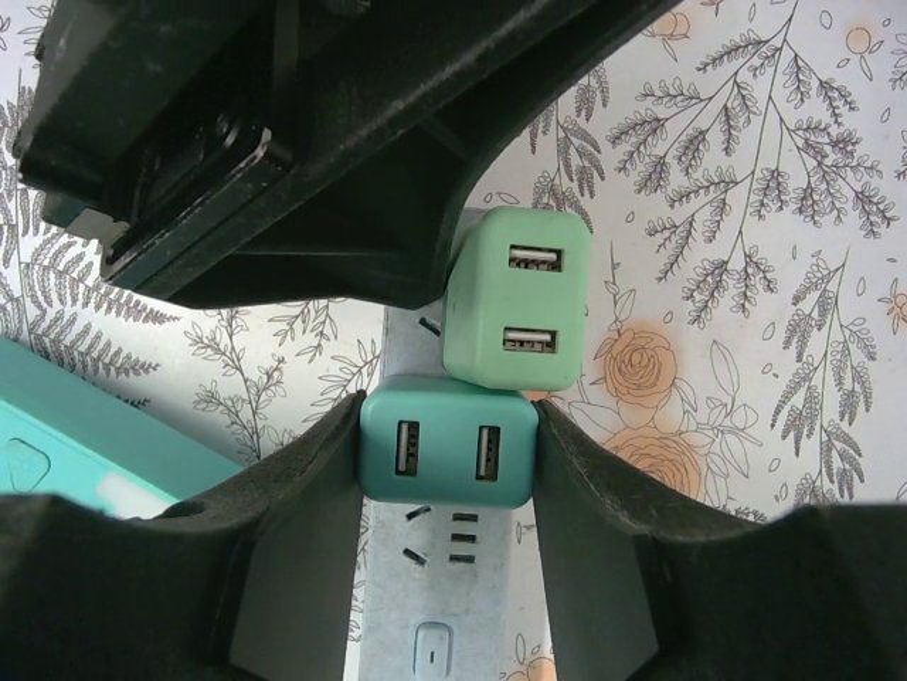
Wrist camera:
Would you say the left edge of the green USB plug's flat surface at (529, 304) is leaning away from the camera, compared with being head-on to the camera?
no

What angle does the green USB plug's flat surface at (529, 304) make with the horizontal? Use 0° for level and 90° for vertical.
5°

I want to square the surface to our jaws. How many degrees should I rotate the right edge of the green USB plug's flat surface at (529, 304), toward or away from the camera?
turn it 6° toward the camera

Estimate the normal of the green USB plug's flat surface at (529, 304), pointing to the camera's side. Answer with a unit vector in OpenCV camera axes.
x=0.10, y=0.00, z=-1.00

